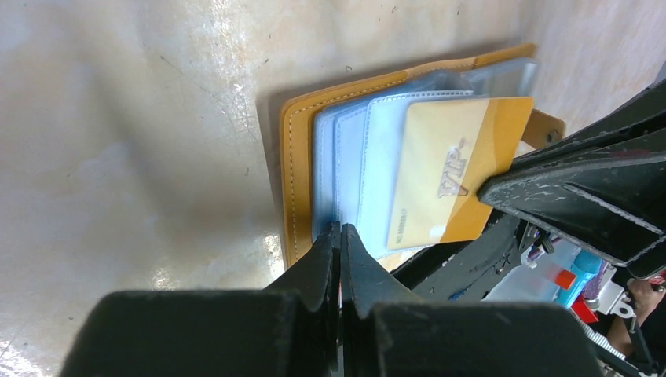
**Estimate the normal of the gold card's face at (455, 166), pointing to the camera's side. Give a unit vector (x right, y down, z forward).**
[0.25, 0.56, -0.79]

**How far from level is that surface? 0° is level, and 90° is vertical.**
24 deg

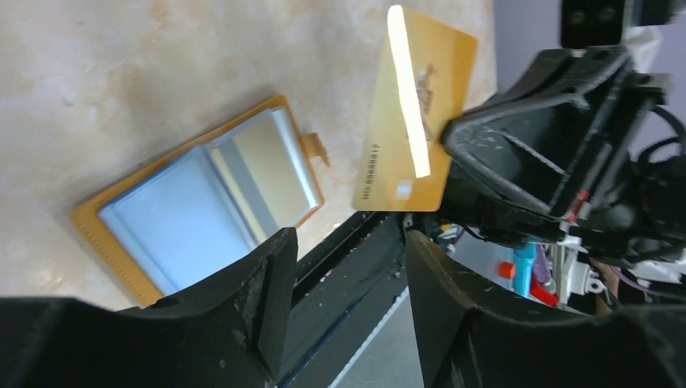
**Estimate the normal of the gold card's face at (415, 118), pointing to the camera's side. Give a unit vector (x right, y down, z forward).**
[0.49, 0.29, -0.82]

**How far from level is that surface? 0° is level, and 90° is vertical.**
19 deg

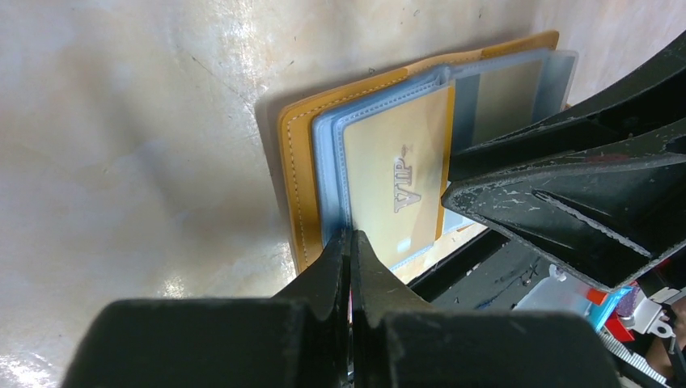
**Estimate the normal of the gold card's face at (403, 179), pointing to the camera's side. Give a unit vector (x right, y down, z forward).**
[0.56, 0.42, -0.72]

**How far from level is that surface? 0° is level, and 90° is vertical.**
3 deg

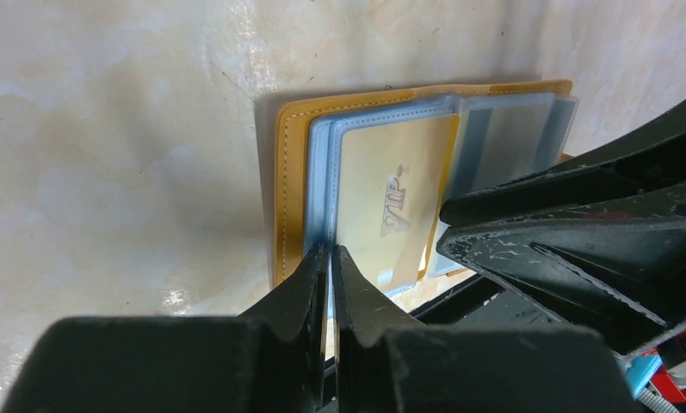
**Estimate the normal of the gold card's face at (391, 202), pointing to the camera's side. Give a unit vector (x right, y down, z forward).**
[0.51, 0.42, -0.75]

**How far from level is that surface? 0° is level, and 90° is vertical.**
3 deg

